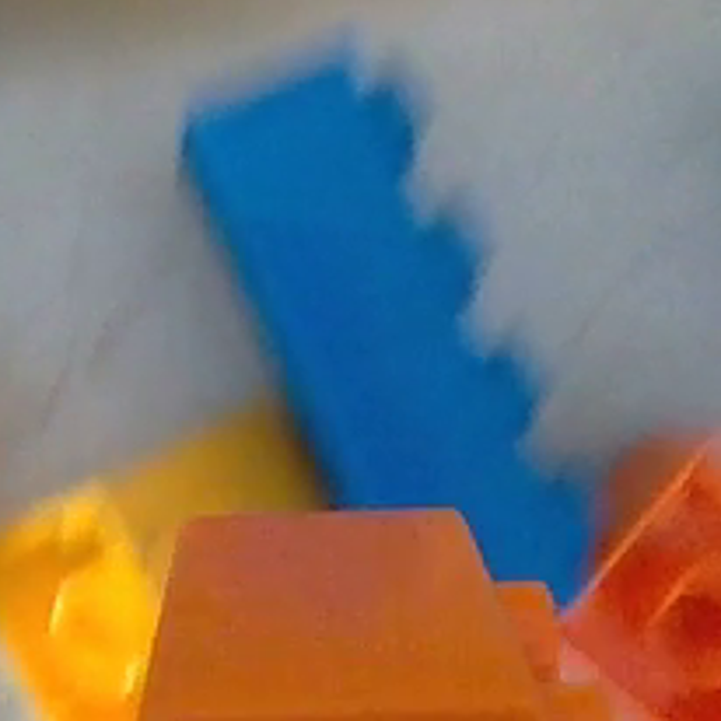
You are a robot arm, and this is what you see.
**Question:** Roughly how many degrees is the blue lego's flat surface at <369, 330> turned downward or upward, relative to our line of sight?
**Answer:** 0°.

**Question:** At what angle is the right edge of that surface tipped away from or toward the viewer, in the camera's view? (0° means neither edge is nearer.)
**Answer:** Away from the viewer by 6°.

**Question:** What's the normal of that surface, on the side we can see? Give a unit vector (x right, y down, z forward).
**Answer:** [0.10, 0.02, -0.99]

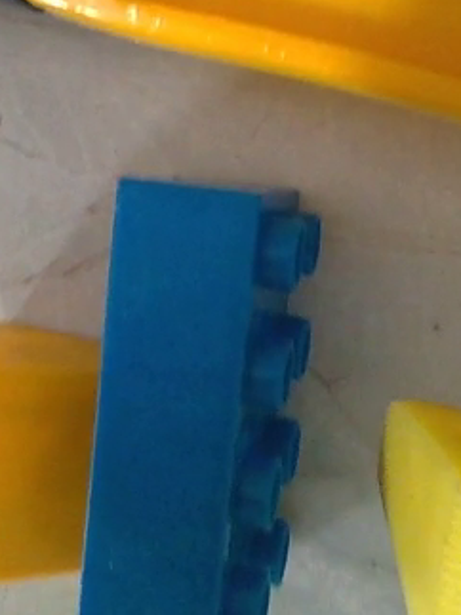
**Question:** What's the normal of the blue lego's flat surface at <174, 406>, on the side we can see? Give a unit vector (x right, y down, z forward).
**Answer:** [-0.25, 0.16, -0.95]

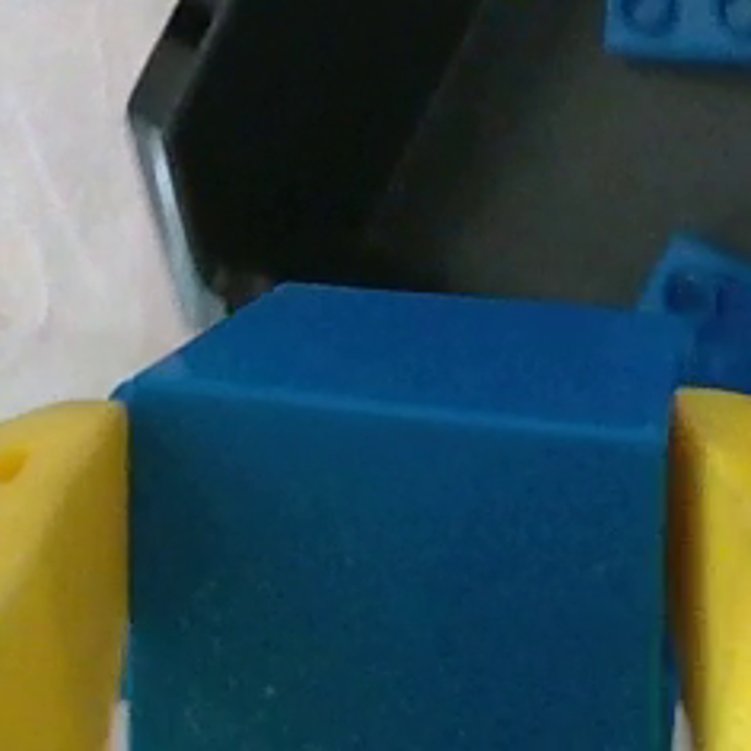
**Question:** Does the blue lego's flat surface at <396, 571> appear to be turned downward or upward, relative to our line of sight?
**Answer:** Downward.

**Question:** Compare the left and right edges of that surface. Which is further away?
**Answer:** The left edge.

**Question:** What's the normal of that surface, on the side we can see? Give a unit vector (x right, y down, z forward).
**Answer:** [-0.19, 0.30, -0.93]

